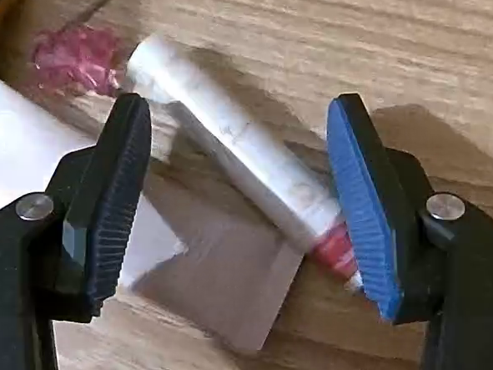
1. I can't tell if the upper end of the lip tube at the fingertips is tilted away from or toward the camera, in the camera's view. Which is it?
Away from the camera.
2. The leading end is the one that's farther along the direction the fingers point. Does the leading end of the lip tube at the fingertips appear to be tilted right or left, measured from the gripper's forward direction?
Left.
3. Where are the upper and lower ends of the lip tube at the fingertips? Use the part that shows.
(144, 40) and (372, 276)
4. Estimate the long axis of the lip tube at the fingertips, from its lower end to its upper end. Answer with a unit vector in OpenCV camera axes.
[-0.66, -0.72, 0.20]
